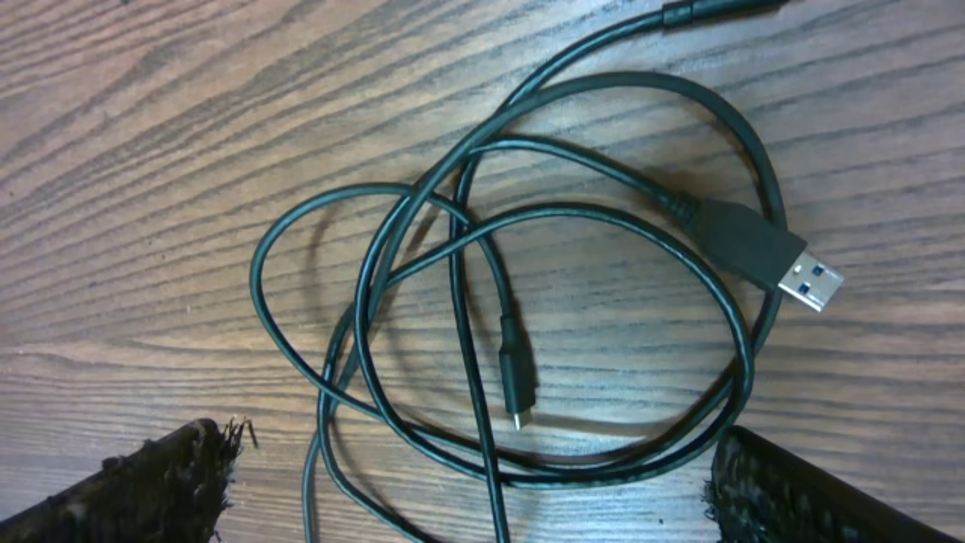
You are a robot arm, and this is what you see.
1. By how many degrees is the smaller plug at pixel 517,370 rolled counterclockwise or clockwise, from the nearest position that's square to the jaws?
counterclockwise by 7°
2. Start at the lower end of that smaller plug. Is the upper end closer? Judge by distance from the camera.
yes
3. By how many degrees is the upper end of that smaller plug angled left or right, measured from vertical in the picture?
left by 6°
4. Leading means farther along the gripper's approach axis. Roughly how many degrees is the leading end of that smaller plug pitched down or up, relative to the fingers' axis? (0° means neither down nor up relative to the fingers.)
up by 71°
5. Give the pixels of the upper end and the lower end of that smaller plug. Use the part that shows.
510,315 and 523,428
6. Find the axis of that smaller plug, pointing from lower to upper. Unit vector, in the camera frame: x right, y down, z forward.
[-0.11, -0.99, -0.10]
